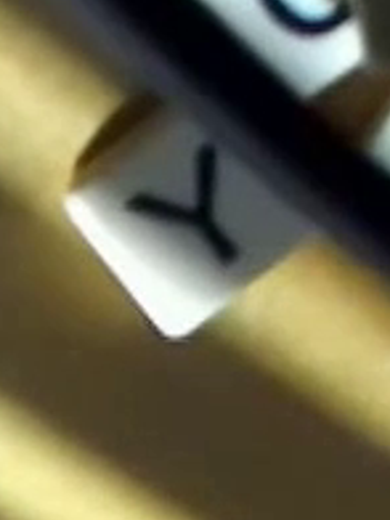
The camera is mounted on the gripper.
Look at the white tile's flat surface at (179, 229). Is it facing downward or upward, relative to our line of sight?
down
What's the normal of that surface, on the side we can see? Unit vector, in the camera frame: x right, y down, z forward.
x=0.09, y=0.47, z=-0.88
